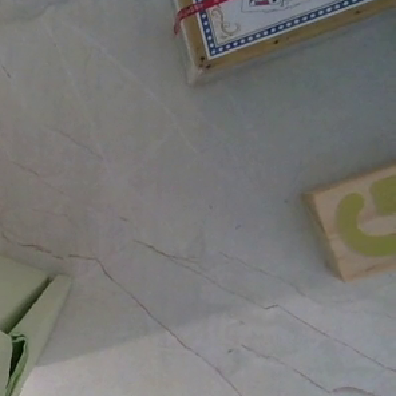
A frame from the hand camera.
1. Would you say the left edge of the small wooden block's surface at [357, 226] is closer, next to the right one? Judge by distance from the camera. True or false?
true
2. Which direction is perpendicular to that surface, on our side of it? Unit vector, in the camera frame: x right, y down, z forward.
(0.09, -0.02, -1.00)
